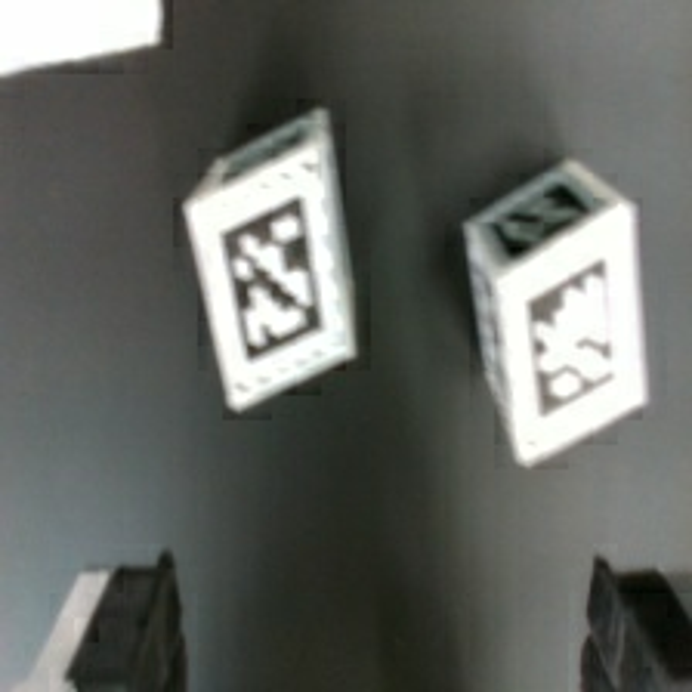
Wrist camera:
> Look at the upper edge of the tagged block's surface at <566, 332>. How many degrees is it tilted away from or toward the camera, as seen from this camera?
Toward by 21 degrees.
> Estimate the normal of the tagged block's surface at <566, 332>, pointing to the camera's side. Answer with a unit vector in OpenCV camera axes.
(-0.01, 0.35, -0.94)
